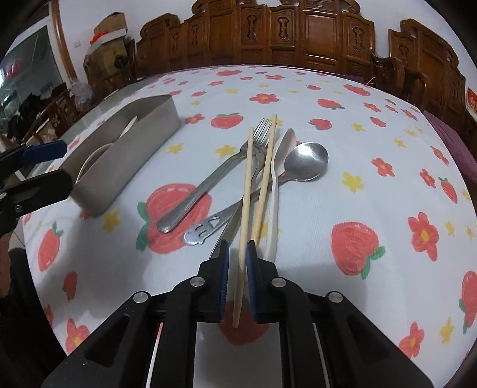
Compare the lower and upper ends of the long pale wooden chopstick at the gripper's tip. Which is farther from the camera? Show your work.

Ends: lower (x=235, y=328); upper (x=251, y=127)
Axis, upper to lower (right, down, forward): [-0.09, 0.83, -0.56]
Result: Upper

